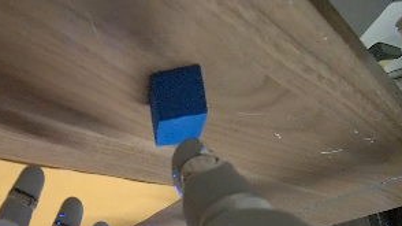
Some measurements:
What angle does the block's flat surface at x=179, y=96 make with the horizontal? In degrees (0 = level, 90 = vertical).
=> 82 degrees
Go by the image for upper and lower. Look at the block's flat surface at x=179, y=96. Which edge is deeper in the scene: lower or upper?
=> The upper edge
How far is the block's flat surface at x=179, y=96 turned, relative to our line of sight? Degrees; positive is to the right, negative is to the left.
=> 2
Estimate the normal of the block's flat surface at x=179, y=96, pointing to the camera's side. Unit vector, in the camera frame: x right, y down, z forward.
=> (0.10, -0.42, -0.90)
